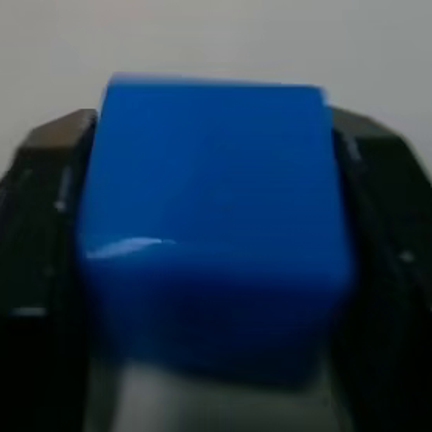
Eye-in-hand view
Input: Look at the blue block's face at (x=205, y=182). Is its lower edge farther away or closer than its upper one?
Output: Closer.
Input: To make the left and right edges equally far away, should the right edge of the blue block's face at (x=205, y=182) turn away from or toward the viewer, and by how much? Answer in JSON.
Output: {"turn": "toward", "degrees": 5}
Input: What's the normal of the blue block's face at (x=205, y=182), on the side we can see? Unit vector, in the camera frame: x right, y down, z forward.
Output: [0.08, -0.56, -0.82]
